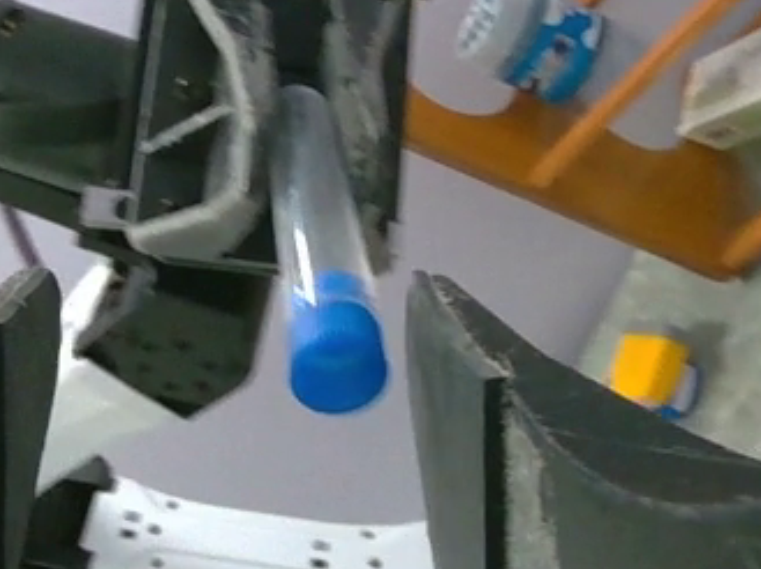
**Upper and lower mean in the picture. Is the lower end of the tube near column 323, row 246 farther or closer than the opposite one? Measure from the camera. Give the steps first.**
Ends: lower column 349, row 412; upper column 297, row 85
Axis, upper to lower (right, down, forward): x=0.13, y=0.52, z=-0.84
Result: Closer

